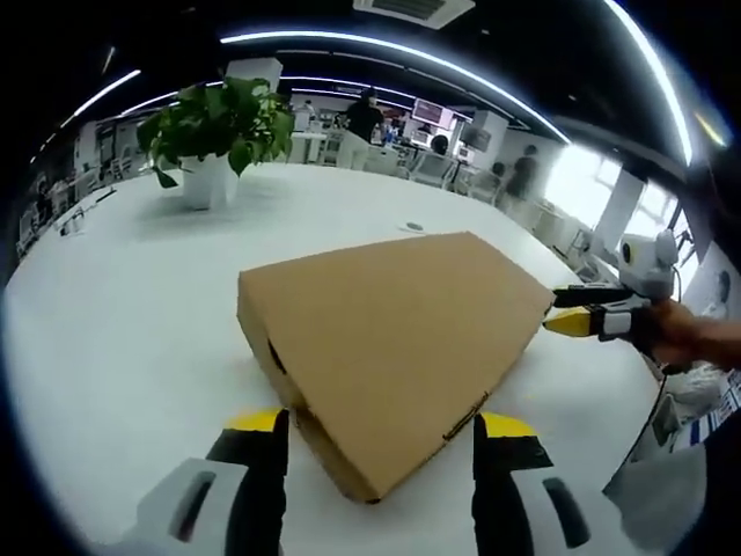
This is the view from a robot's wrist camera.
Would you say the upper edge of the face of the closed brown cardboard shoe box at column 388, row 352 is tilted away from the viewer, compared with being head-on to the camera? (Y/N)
Y
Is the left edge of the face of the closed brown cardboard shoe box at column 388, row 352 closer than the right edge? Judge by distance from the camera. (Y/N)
Y
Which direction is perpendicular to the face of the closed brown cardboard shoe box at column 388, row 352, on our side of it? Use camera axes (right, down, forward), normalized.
[0.20, -0.80, -0.57]
